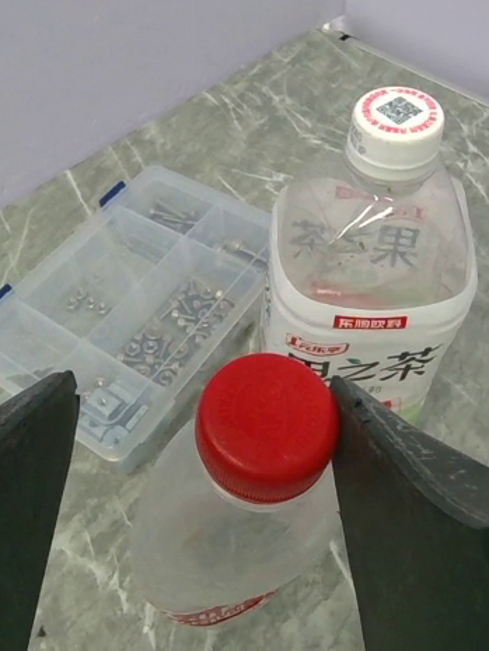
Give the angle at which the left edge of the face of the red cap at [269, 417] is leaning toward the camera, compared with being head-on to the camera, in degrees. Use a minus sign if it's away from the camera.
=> 5
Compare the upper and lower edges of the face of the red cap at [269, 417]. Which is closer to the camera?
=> Lower
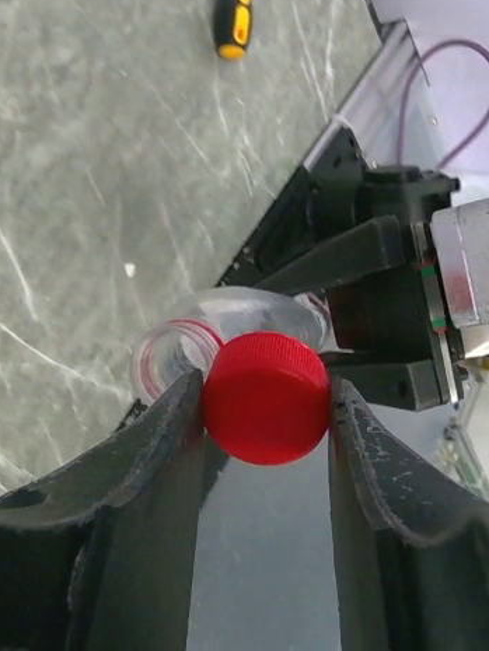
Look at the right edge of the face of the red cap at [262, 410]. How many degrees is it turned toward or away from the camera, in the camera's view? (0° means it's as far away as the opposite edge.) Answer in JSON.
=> {"direction": "toward", "degrees": 4}
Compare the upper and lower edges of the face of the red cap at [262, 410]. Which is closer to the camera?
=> Upper
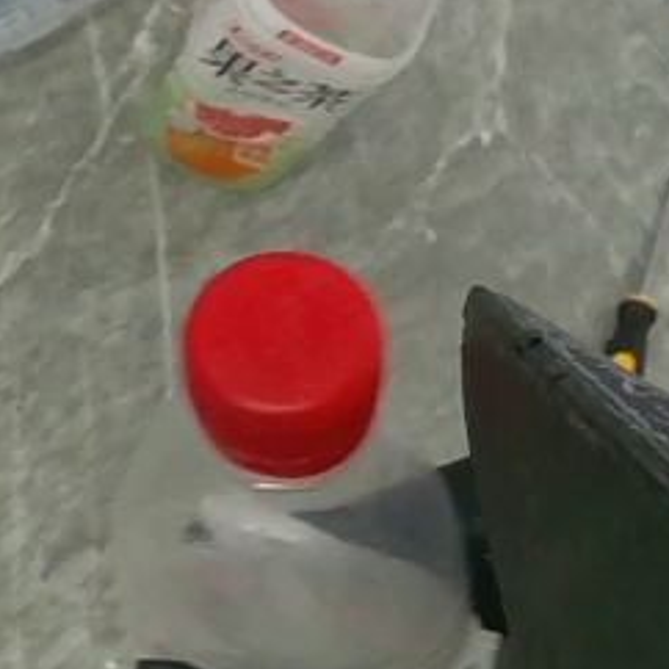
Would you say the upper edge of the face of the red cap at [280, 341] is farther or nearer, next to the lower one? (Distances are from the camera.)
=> Farther
